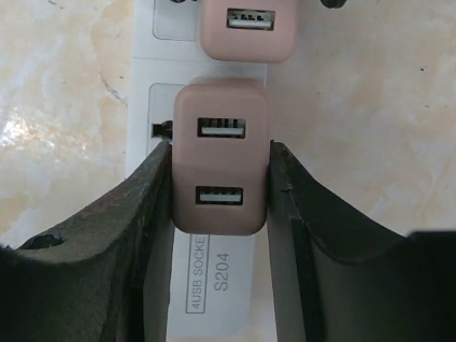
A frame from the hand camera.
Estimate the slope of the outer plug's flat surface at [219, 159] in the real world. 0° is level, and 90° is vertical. 5 degrees
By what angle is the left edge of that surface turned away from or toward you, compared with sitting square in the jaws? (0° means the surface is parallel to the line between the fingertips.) 1 degree toward
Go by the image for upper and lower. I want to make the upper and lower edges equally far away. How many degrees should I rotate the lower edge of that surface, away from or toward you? turn it 12 degrees toward me
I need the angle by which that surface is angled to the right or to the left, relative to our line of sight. 1 degree left
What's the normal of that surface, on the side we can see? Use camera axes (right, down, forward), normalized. [0.00, 0.23, -0.97]
